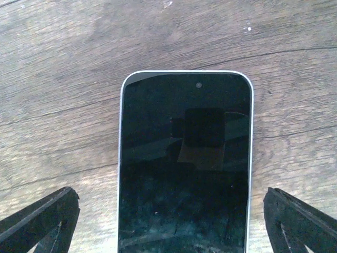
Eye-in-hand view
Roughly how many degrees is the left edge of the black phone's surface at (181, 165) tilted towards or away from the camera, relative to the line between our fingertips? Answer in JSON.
{"direction": "away", "degrees": 4}
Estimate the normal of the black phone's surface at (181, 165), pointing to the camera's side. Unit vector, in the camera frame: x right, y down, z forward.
(-0.09, 0.01, -1.00)
